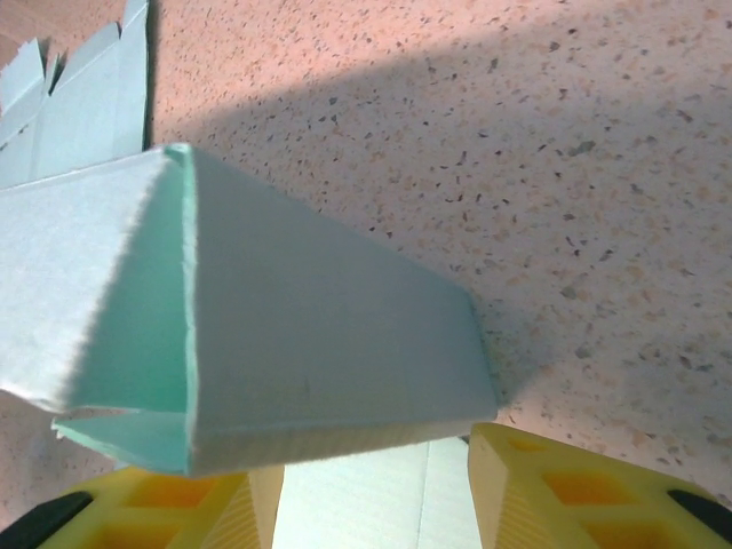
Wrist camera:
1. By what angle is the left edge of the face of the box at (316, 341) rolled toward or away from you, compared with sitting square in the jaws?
55° toward
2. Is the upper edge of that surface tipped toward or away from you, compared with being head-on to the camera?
Away
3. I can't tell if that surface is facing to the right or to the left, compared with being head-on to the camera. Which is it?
Right
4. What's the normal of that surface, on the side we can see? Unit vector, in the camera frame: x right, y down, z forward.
x=0.81, y=-0.32, z=-0.49
